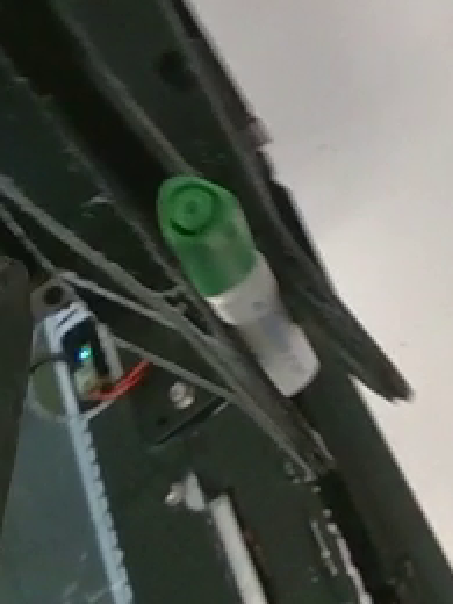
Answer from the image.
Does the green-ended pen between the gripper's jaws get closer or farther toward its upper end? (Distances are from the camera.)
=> closer
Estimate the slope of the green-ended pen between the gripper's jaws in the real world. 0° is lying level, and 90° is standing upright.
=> 74 degrees
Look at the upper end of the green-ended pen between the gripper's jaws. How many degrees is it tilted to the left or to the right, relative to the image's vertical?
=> to the left by 32 degrees
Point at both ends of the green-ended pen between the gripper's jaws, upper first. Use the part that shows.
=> x=172, y=177 and x=304, y=388
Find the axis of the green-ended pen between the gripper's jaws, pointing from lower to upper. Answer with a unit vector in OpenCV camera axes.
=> x=-0.33, y=-0.49, z=-0.80
